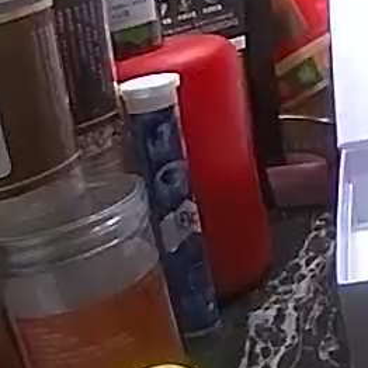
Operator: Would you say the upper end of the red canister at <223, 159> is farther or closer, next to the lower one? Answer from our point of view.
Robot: Closer.
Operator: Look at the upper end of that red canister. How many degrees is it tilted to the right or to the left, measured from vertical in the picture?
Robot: 8 deg left.
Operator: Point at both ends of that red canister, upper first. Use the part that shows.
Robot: <207, 27> and <245, 291>
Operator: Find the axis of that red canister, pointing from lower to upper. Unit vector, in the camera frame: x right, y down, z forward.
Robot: [-0.18, -0.96, -0.22]
